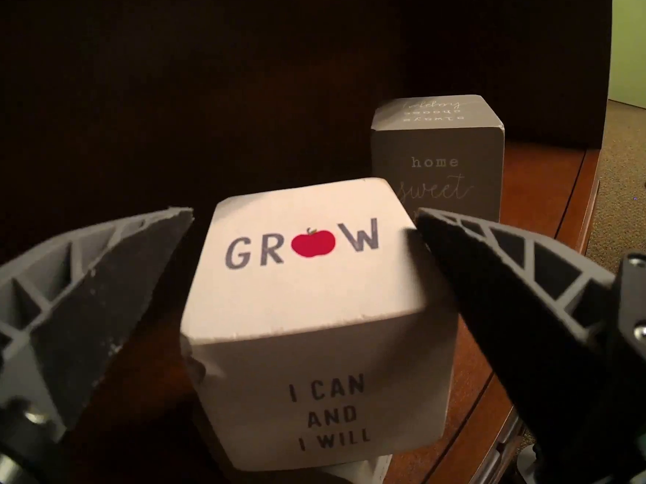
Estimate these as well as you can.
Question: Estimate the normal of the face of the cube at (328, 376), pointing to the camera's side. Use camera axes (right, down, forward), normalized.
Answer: x=0.14, y=0.55, z=-0.82

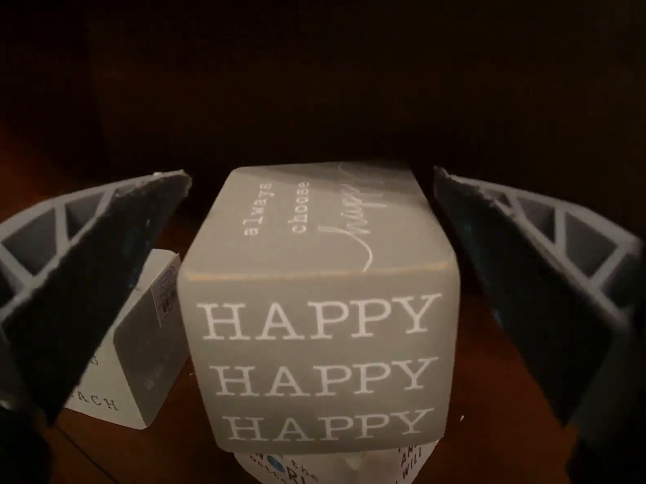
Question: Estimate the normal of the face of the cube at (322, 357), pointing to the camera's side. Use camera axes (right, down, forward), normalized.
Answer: x=0.00, y=0.53, z=-0.85

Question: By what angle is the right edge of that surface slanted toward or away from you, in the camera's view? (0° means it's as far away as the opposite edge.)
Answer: toward by 1°

